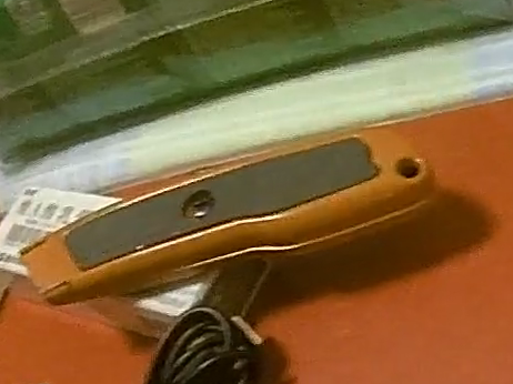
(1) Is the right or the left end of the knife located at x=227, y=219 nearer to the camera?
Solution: Right
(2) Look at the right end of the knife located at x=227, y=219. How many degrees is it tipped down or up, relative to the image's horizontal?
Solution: 16 degrees up
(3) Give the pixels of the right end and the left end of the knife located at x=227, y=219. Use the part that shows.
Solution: x=429, y=164 and x=28, y=281
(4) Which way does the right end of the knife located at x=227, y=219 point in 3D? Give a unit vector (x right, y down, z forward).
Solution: [0.93, -0.26, -0.28]
